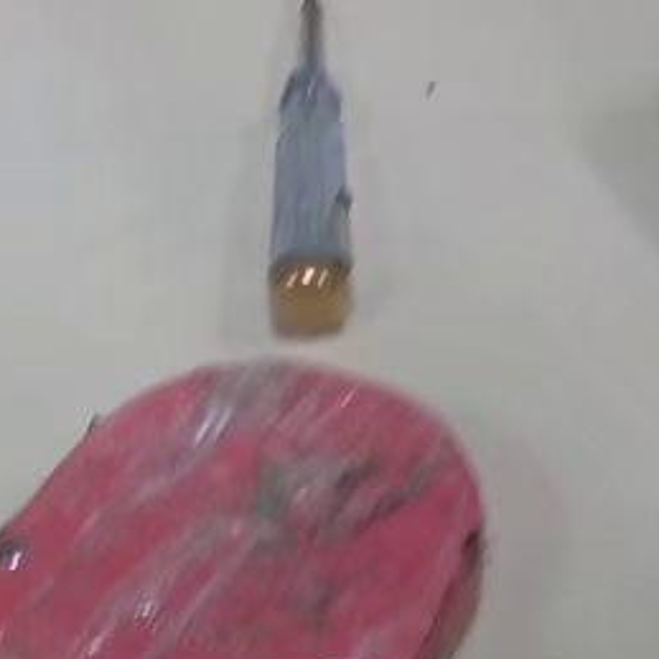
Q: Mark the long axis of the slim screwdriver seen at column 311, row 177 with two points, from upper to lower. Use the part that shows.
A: column 310, row 0 and column 312, row 335
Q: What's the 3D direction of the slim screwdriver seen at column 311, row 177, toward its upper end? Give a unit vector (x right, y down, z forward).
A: x=0.00, y=-0.65, z=0.76
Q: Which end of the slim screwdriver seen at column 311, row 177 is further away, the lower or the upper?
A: upper
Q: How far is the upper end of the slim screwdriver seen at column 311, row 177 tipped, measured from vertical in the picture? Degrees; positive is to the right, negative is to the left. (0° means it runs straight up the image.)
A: 0
